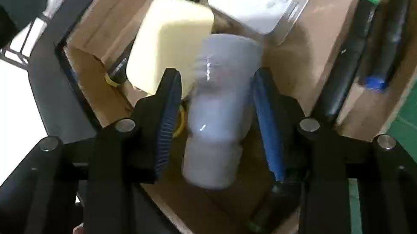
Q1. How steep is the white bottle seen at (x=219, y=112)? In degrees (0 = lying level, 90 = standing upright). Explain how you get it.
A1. Ends: upper (x=234, y=35); lower (x=204, y=188)
Axis, lower to upper (right, down, forward): (0.19, -0.96, -0.19)
Up: (-0.44, -0.11, -0.89)
Result: 11 degrees.

